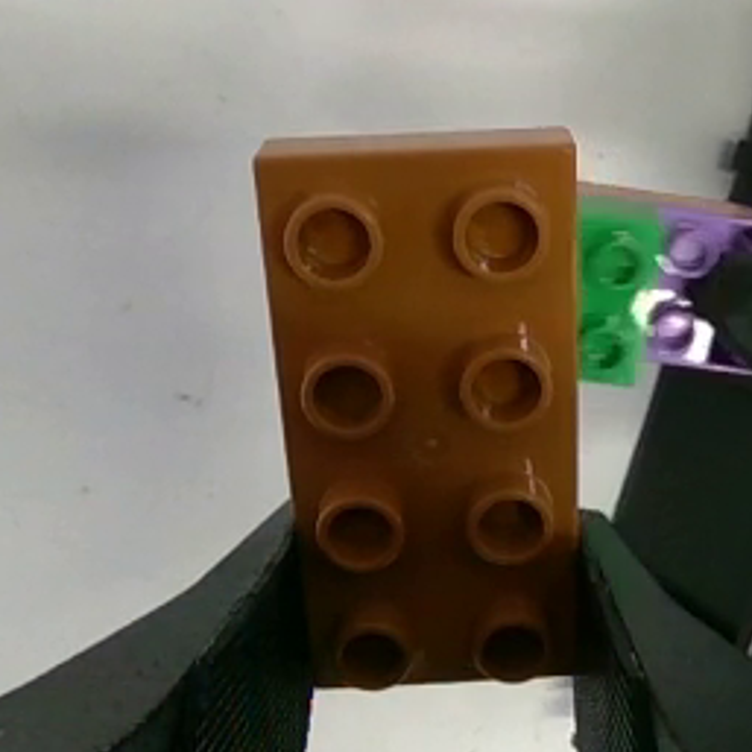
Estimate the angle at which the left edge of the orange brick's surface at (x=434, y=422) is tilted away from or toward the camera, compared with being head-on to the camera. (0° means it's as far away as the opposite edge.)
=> 0 degrees
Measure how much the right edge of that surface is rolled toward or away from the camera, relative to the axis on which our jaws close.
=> 4 degrees away from the camera
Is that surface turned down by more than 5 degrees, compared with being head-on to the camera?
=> yep
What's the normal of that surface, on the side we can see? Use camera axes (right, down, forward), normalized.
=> [-0.04, 0.34, -0.94]
